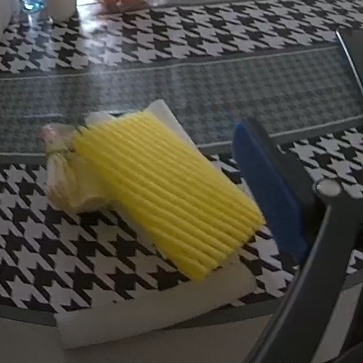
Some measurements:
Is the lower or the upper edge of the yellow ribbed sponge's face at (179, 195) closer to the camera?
lower
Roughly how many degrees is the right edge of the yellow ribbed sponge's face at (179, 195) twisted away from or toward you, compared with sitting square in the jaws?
8° away
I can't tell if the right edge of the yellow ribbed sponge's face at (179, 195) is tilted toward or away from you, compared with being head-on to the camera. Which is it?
away
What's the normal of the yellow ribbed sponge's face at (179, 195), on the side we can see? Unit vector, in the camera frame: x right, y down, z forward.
x=0.28, y=-0.55, z=-0.79
